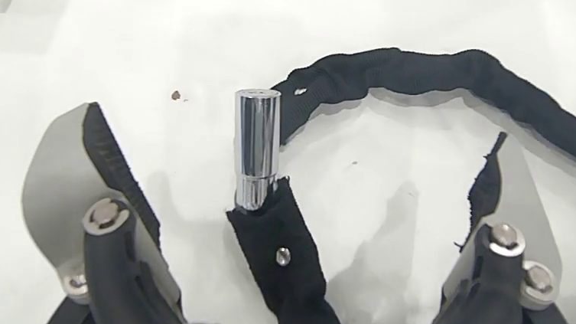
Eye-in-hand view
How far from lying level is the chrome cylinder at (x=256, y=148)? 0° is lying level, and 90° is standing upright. 36°
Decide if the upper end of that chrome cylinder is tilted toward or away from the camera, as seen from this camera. Toward
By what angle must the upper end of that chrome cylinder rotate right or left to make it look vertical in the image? Turn it left by 3°
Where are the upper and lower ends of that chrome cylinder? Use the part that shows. (x=259, y=88) and (x=253, y=210)
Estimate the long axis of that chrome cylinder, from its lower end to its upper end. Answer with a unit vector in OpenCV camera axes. [0.07, -0.93, -0.37]
